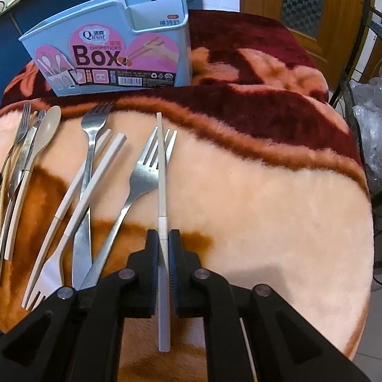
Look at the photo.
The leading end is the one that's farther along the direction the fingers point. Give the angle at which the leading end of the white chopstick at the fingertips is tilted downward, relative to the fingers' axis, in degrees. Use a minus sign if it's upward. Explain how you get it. Ends: upper (160, 112); lower (165, 351)
Axis, lower to upper (right, down, forward): (-0.08, -0.90, 0.43)
Fingers: (-0.15, -0.28, 0.95)
Result: -48
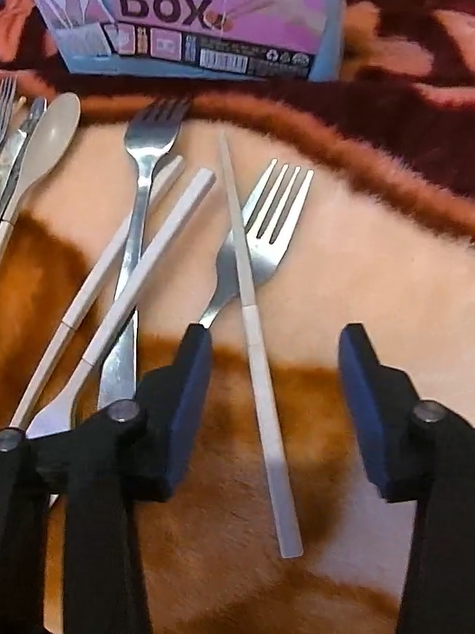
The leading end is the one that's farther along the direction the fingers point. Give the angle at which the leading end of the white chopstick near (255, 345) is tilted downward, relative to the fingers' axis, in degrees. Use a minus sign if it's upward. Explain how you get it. Ends: upper (223, 129); lower (294, 557)
Axis, lower to upper (right, down, forward): (-0.13, -0.92, 0.38)
Fingers: (0.08, -0.45, 0.89)
Result: -41
